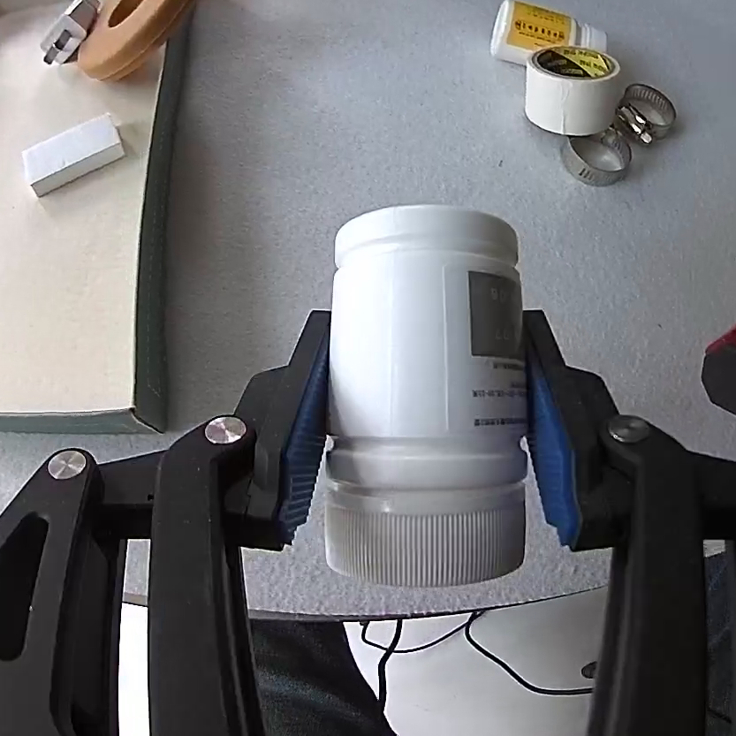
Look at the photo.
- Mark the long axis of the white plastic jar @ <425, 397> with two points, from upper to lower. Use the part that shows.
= <423, 206> and <428, 586>
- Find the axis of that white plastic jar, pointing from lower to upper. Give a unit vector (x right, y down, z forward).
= (0.02, -0.99, 0.11)
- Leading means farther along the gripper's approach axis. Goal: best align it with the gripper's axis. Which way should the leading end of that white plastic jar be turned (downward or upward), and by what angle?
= turn it 50° downward
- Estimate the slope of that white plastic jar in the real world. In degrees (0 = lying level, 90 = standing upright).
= 11°
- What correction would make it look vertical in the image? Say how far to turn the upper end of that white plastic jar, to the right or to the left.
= turn it 1° to the right
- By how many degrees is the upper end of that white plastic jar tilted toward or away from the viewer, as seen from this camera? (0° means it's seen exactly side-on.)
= 4° away from the viewer
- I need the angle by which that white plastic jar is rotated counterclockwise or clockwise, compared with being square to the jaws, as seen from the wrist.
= 1° counterclockwise
